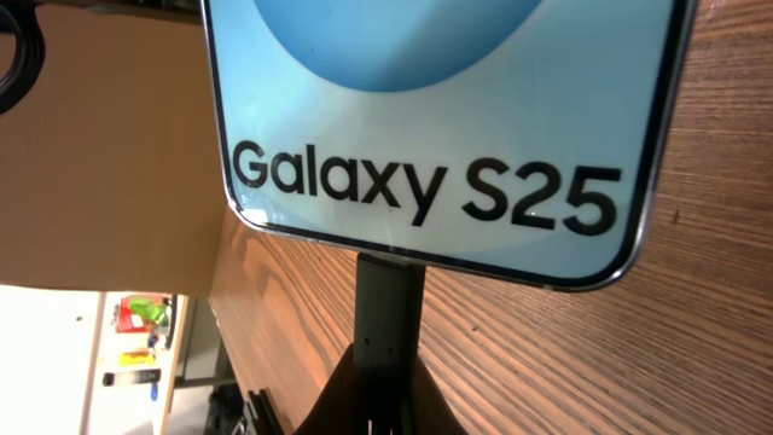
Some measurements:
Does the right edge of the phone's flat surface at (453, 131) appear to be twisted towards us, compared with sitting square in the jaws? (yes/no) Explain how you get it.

Normal (right, down, forward): x=-0.44, y=0.27, z=-0.86
Line between the fingertips: x=1.00, y=0.01, z=0.00
Result: yes

